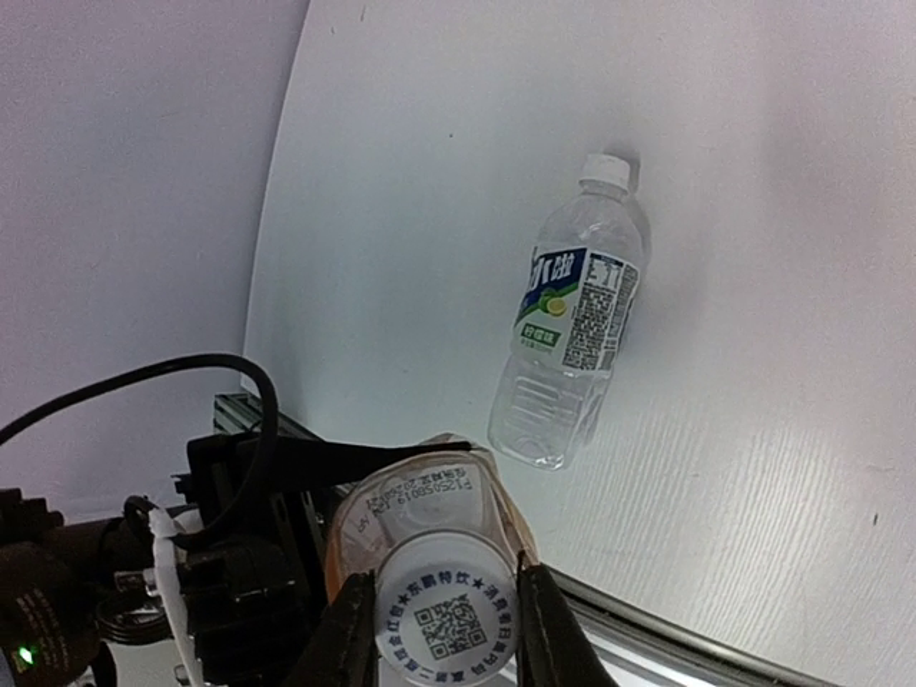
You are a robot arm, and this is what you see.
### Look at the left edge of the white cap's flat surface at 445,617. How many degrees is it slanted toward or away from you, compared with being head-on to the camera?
3 degrees toward me.

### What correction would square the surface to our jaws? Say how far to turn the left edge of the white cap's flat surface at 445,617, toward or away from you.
Turn it 3 degrees away from me.

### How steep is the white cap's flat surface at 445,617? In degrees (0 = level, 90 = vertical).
44 degrees.

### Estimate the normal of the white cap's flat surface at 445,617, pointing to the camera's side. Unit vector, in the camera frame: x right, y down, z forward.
(0.07, -0.11, -0.99)

